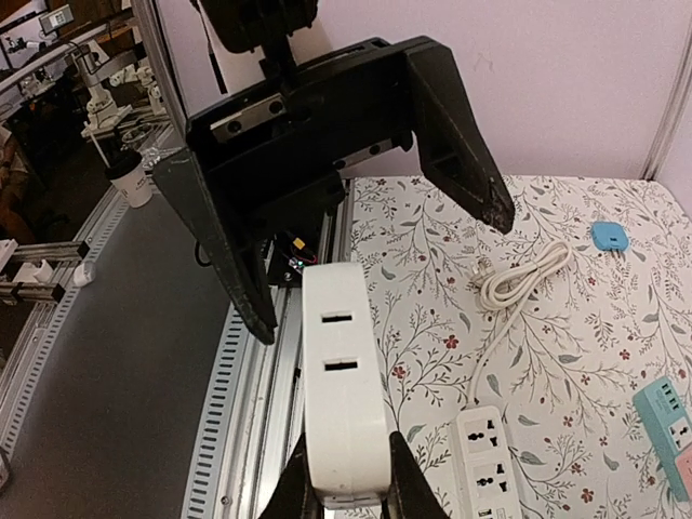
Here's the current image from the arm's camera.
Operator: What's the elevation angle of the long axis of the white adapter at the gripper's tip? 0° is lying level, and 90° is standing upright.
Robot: 2°
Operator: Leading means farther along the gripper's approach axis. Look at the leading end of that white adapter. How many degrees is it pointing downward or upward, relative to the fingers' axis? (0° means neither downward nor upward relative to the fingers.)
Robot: up by 25°
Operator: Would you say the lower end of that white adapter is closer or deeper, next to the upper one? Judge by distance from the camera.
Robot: closer
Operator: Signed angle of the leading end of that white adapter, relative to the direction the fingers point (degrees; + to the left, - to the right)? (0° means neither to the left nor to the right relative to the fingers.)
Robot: 5
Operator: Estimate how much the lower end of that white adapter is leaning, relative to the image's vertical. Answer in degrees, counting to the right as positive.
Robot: 6
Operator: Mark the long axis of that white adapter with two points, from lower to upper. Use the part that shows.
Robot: (353, 507) and (329, 264)
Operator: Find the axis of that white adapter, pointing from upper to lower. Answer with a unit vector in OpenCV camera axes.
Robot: (0.09, 0.76, -0.65)
